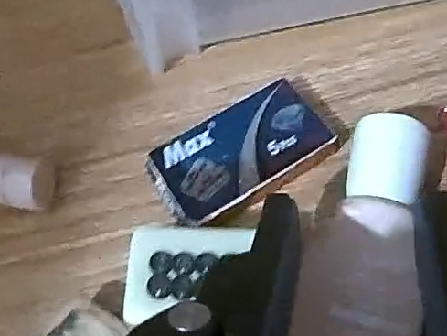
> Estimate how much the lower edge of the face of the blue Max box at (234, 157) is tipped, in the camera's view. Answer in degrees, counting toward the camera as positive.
30
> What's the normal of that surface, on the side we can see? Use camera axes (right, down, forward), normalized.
(-0.13, -0.48, -0.87)
